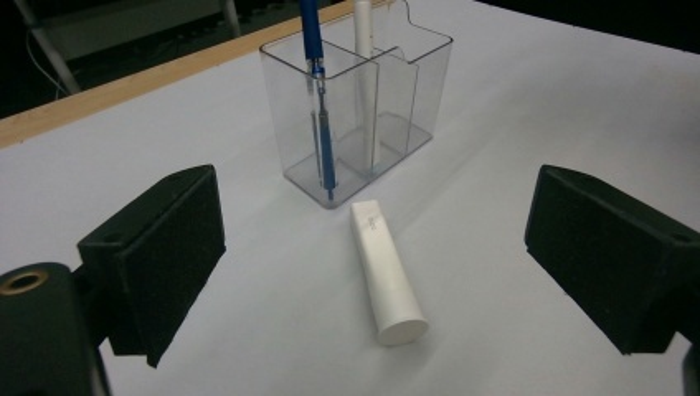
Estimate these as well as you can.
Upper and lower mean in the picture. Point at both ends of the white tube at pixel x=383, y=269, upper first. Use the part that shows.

x=362, y=201 and x=406, y=342

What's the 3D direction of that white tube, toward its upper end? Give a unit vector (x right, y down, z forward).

(-0.18, -0.66, 0.72)

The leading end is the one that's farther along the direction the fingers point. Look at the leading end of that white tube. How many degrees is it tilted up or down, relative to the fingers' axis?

25° up

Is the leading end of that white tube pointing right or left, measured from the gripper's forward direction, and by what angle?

12° left

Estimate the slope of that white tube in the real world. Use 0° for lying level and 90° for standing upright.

3°

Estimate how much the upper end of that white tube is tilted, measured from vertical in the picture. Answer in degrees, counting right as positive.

-17

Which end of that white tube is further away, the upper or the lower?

upper

